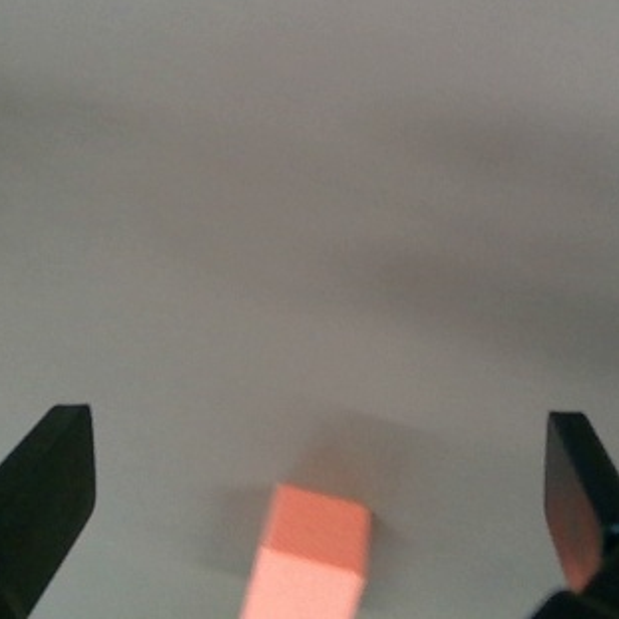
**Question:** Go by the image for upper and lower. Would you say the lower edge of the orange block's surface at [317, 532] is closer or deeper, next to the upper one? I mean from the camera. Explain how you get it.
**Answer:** Normal (right, down, forward): x=0.26, y=-0.85, z=-0.46
Result: Closer.

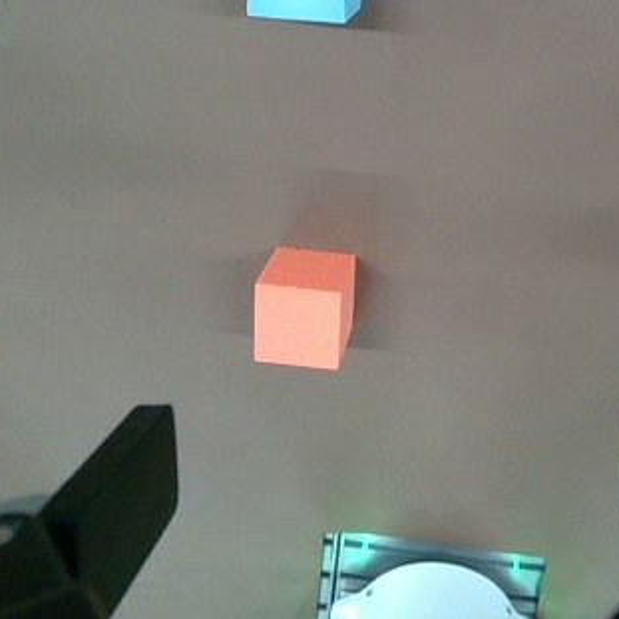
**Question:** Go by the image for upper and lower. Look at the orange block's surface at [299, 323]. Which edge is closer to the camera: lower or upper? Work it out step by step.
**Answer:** Normal (right, down, forward): x=-0.20, y=0.47, z=-0.86
Result: Upper.

